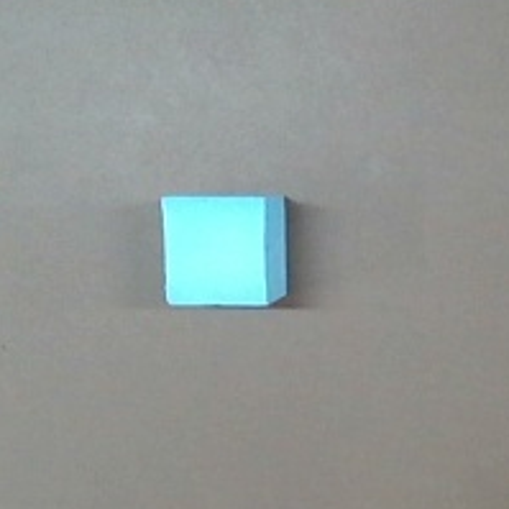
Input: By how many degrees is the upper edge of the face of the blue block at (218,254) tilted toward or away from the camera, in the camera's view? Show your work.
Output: Normal (right, down, forward): [-0.19, 0.03, -0.98]
Result: 2° toward the camera
